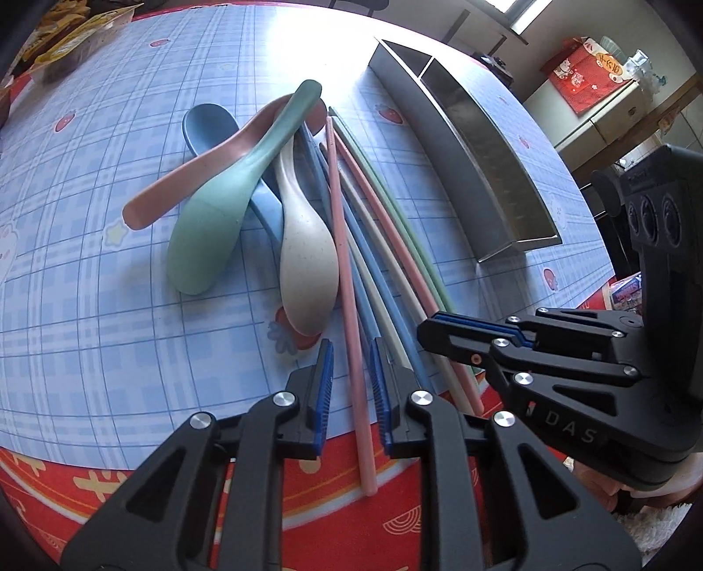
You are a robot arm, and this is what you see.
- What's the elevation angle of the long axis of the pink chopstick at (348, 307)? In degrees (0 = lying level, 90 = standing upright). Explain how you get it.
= Ends: upper (327, 116); lower (371, 496)
Axis, lower to upper (right, down, forward): x=-0.11, y=-0.96, z=0.25
Up: x=0.34, y=-0.31, z=-0.89
Result: 2 deg
